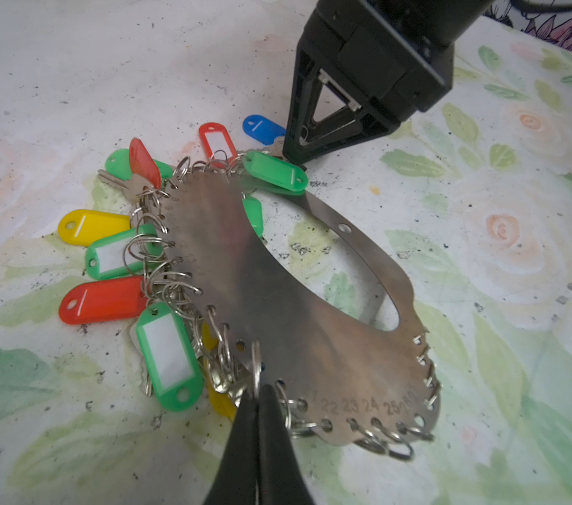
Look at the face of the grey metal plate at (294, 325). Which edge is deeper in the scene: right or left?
Right.
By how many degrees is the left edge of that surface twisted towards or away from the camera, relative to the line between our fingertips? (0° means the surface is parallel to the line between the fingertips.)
Towards by 14°.
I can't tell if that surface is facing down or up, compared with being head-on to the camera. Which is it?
Up.
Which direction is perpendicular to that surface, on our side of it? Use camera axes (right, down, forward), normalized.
[0.32, -0.63, -0.71]
